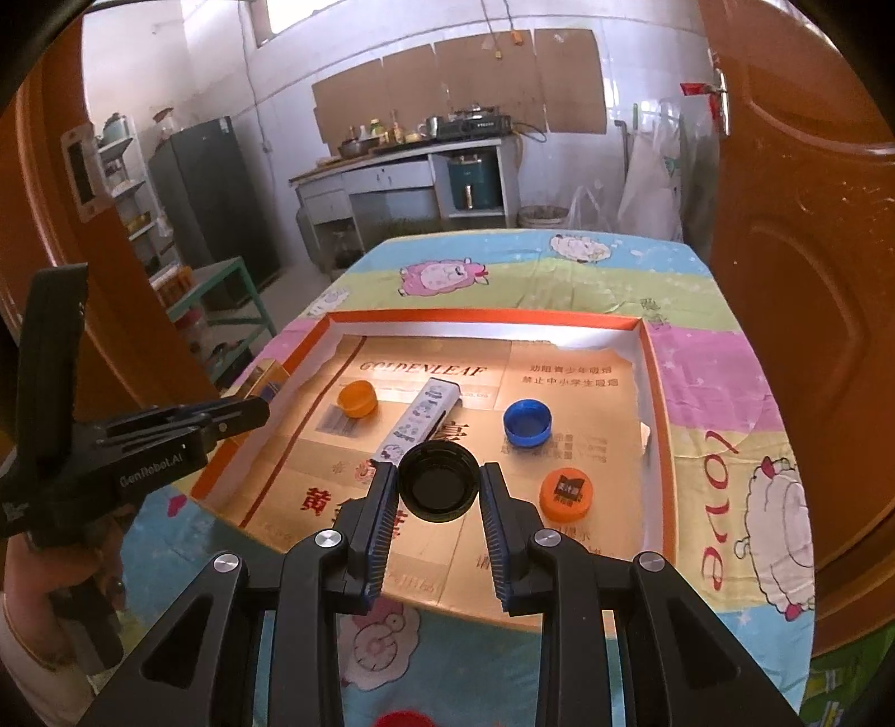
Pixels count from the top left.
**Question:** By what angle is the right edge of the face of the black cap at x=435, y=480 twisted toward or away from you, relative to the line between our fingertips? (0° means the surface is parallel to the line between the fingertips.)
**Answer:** 2 degrees toward

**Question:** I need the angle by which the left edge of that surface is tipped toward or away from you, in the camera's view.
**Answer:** 3 degrees away

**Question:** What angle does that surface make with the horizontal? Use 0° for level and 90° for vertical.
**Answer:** 37 degrees

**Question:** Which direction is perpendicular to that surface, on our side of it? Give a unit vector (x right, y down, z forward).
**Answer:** (-0.01, -0.25, -0.97)

